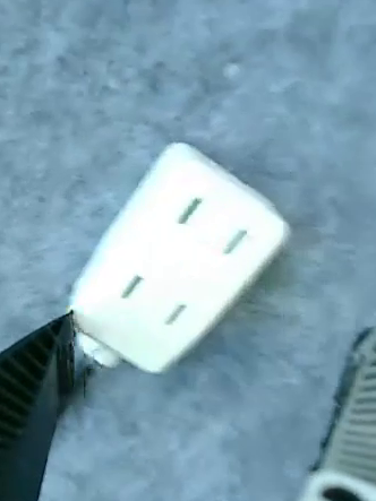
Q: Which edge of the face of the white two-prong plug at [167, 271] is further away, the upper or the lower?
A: the lower edge
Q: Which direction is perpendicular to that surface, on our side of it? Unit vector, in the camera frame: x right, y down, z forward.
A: x=0.05, y=0.34, z=-0.94
